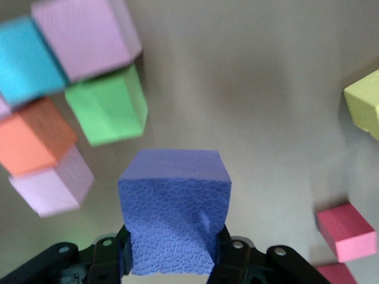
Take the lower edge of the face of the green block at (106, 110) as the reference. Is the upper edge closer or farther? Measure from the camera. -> Closer
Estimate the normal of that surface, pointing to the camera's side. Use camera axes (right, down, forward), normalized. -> x=0.04, y=0.54, z=-0.84
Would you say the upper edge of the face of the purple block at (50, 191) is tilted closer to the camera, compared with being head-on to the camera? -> Yes
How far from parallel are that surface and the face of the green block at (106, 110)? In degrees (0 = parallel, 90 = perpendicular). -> 6 deg
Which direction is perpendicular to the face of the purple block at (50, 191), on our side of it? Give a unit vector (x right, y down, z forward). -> x=0.12, y=0.48, z=-0.87
